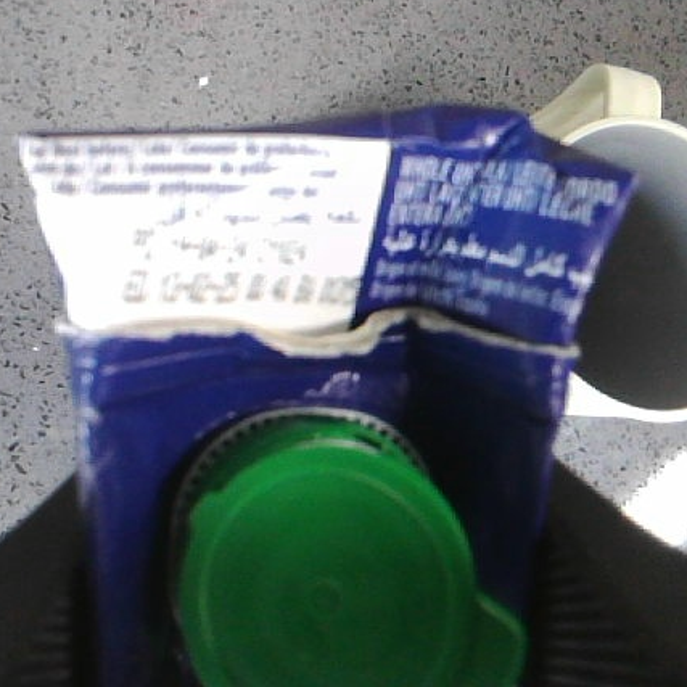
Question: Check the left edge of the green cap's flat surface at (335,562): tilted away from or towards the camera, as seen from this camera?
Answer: towards

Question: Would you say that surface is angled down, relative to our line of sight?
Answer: yes

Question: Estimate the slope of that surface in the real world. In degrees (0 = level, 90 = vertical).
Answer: 15 degrees

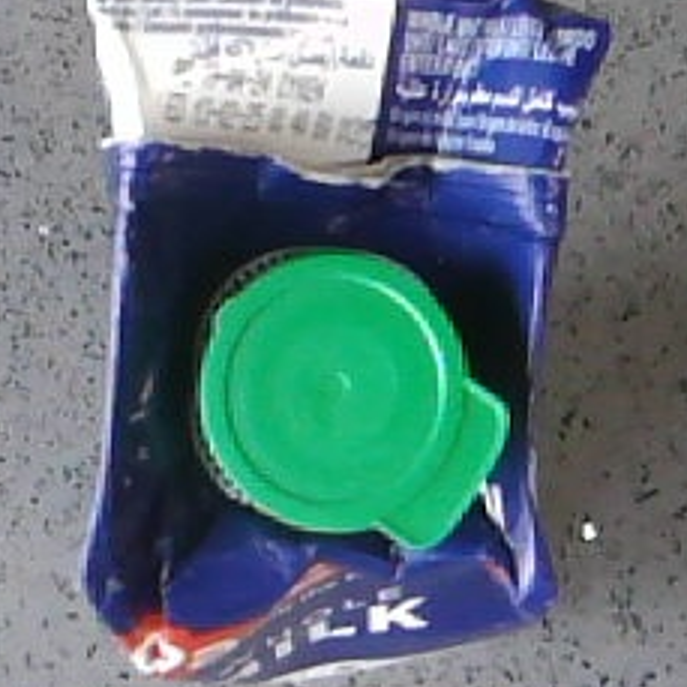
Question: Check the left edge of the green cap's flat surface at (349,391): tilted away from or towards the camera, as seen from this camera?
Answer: away

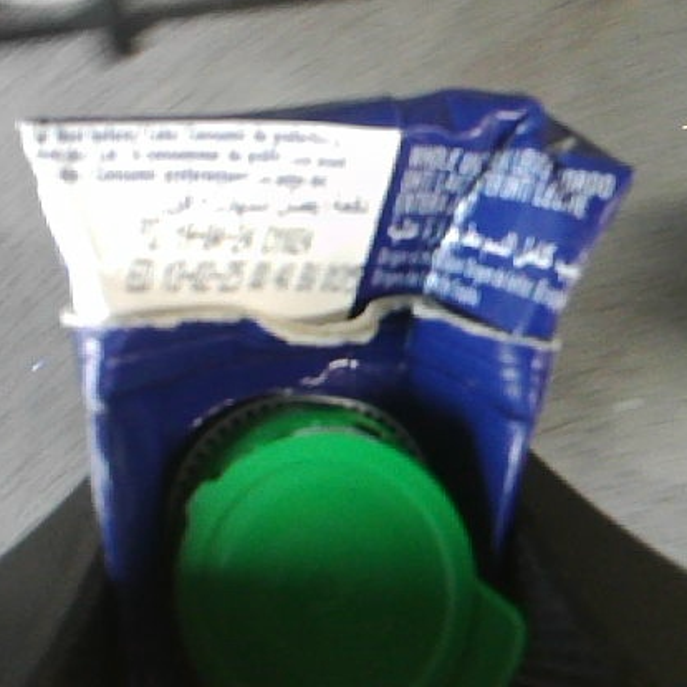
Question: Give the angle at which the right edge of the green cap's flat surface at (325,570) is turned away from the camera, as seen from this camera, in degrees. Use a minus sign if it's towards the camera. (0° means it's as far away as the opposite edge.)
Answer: 2

